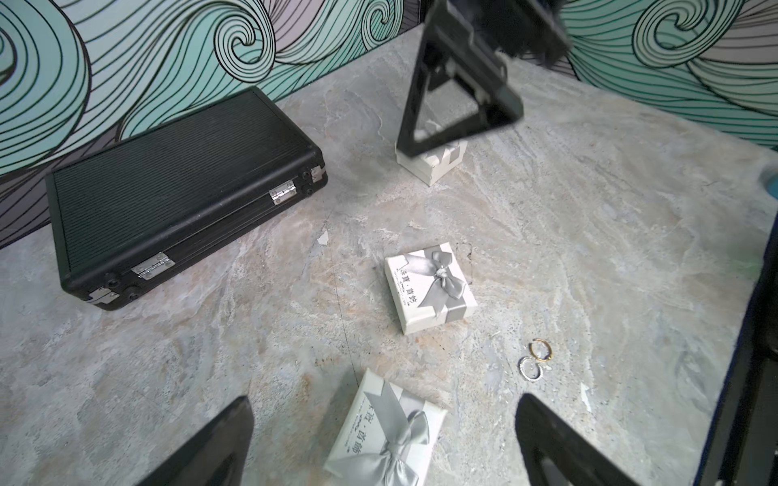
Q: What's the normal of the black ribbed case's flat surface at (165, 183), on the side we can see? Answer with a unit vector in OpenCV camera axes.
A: (-0.01, -0.55, -0.83)
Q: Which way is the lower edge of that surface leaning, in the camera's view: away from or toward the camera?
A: Toward.
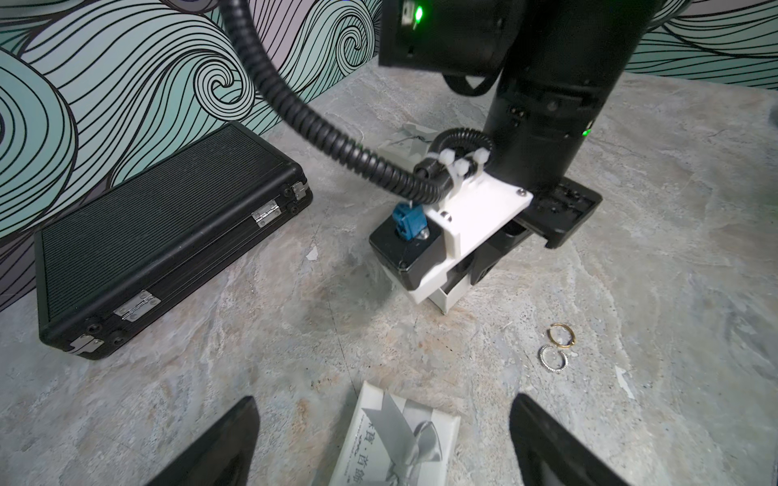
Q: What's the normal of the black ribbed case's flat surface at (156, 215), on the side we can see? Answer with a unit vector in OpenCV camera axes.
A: (-0.13, -0.61, -0.78)
